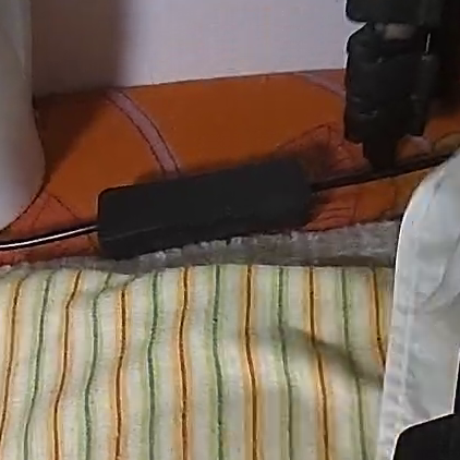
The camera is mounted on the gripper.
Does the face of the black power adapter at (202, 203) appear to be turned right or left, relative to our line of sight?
Left.
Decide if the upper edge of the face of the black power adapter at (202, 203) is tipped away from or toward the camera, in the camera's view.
Away.
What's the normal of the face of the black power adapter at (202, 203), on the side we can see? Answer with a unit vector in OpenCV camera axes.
x=-0.13, y=-0.67, z=-0.73
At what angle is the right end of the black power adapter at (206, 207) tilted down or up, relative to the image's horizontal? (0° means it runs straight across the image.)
12° up.
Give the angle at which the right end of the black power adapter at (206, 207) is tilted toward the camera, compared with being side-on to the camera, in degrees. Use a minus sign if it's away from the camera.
0
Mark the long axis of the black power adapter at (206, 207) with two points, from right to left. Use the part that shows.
(319, 183) and (95, 232)
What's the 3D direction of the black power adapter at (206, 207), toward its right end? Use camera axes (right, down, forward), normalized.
x=0.98, y=-0.21, z=0.02
